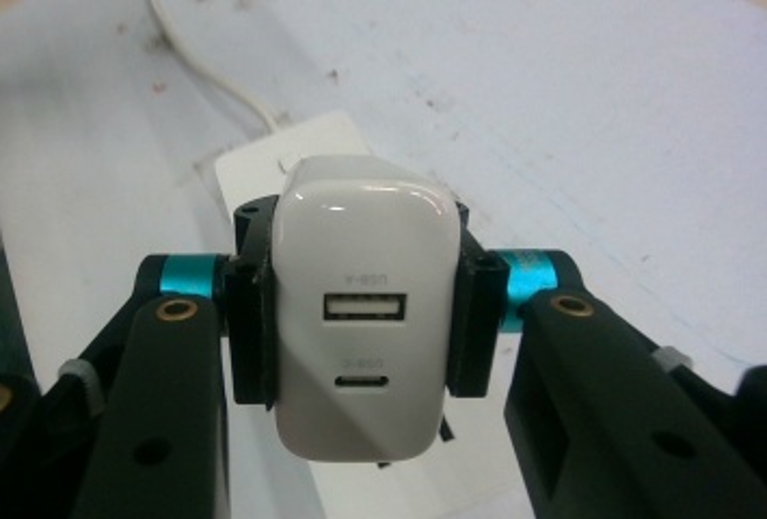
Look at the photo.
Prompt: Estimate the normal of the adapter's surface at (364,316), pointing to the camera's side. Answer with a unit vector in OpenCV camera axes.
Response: x=0.13, y=0.29, z=-0.95

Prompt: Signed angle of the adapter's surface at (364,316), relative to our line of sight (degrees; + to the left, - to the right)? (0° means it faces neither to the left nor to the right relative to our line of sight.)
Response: -5

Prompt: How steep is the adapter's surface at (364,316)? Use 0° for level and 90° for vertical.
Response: 44 degrees

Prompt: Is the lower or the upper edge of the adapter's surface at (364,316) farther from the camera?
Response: The lower edge

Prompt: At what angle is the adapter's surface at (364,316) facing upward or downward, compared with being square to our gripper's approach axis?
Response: 1 degree upward

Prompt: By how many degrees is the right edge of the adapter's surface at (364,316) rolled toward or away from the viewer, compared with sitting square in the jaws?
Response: 2 degrees toward the viewer

